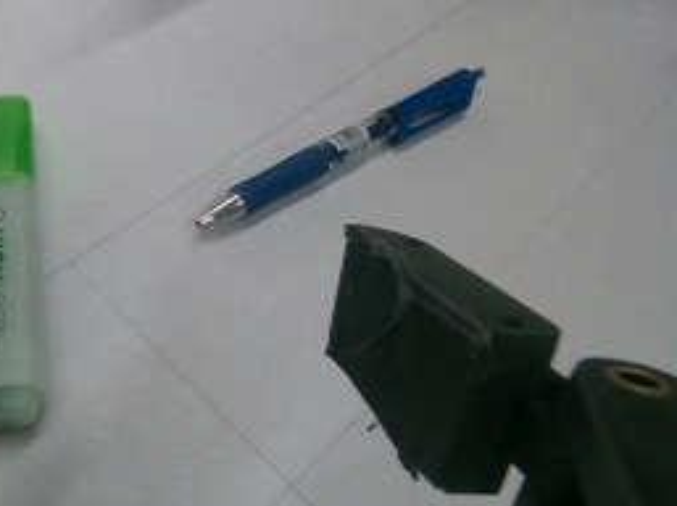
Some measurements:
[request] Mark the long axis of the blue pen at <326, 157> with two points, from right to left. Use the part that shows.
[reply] <485, 77> and <196, 223>
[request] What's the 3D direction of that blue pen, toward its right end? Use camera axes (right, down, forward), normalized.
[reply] [0.66, -0.40, 0.63]
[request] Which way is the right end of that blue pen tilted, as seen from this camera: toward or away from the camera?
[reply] Away
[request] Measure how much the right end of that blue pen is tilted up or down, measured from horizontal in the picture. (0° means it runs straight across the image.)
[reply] 27 degrees up
